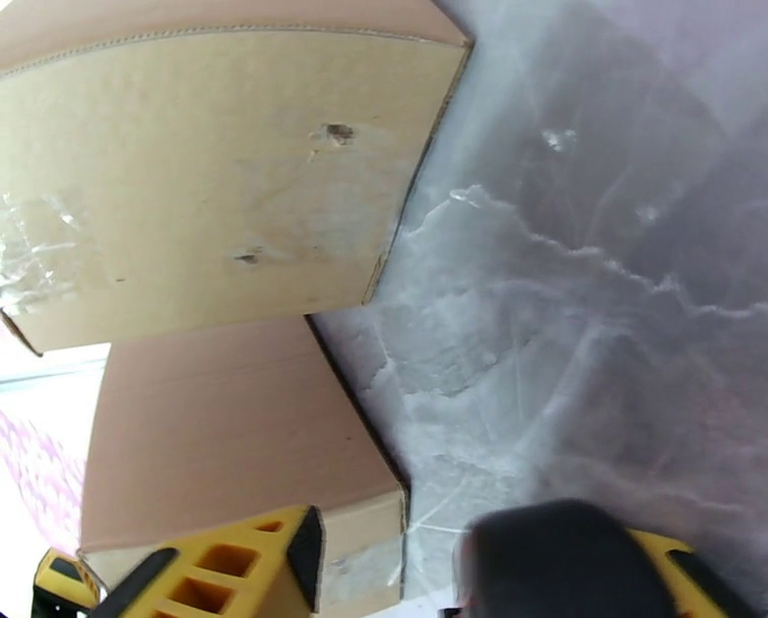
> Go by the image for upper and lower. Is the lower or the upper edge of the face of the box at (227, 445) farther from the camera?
The upper edge
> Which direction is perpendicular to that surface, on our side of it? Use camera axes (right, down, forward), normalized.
x=0.03, y=-0.86, z=-0.50
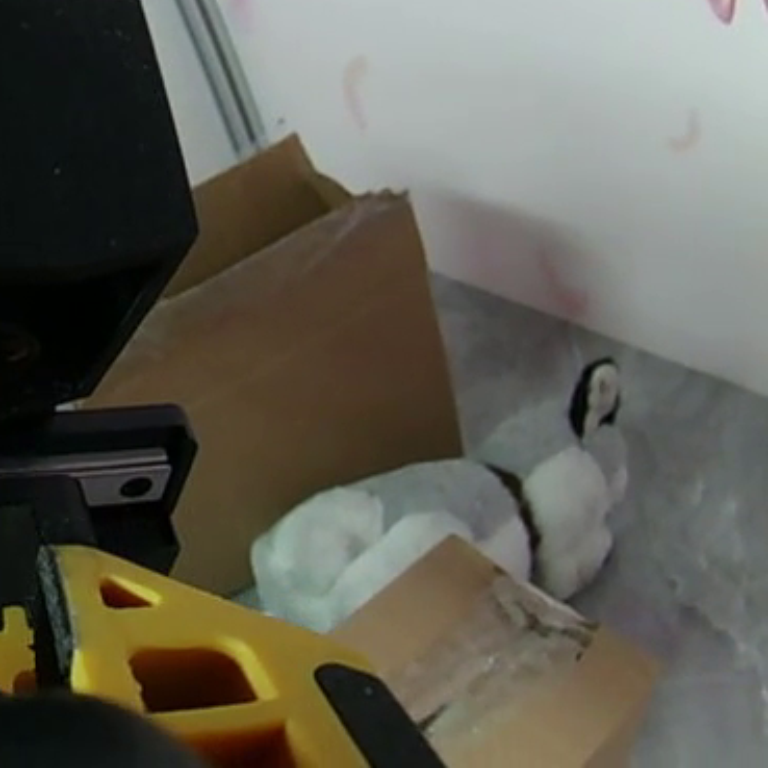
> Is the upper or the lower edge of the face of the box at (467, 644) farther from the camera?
The upper edge
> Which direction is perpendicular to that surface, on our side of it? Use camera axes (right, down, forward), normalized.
x=-0.22, y=-0.74, z=-0.64
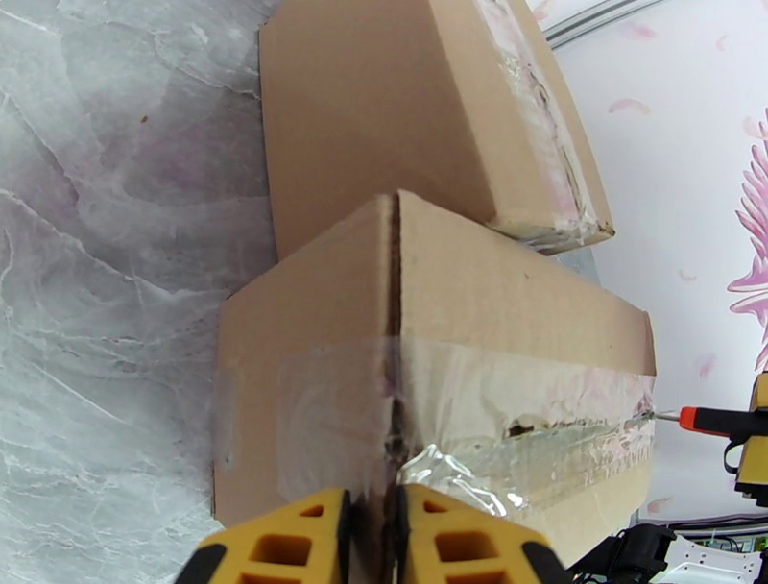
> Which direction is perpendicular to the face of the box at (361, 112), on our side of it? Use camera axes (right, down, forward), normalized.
x=-0.78, y=0.06, z=-0.63
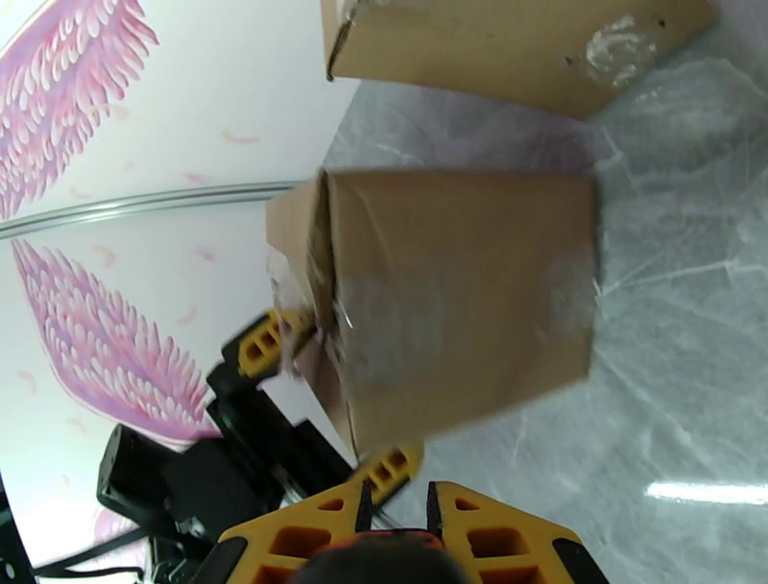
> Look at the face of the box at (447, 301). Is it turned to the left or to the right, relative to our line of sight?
To the right
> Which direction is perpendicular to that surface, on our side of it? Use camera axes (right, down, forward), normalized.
x=0.38, y=0.19, z=-0.90
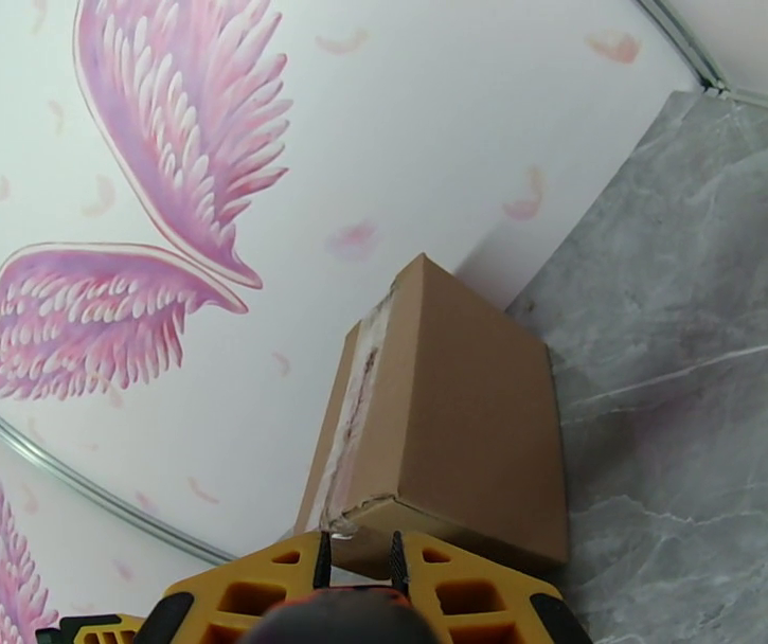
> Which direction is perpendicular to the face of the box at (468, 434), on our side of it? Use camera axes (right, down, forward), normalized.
x=0.58, y=-0.56, z=-0.60
